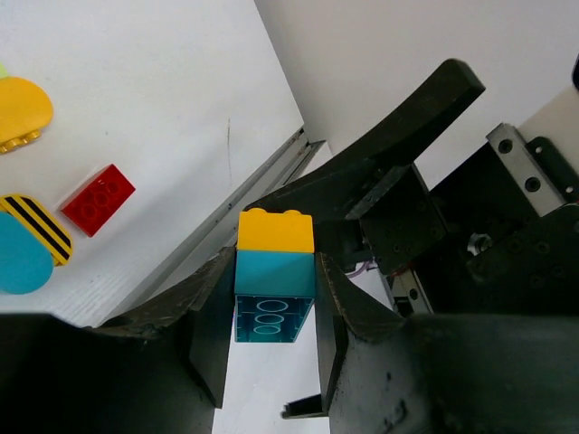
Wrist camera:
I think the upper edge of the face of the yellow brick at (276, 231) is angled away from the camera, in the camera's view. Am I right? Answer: Yes
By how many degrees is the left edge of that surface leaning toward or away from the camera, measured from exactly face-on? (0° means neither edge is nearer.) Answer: 5° toward
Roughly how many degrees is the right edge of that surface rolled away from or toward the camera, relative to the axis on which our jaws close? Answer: 6° away
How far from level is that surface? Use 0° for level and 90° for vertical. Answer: 53°
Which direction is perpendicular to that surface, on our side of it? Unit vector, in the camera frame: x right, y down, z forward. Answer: [0.11, -0.60, -0.79]
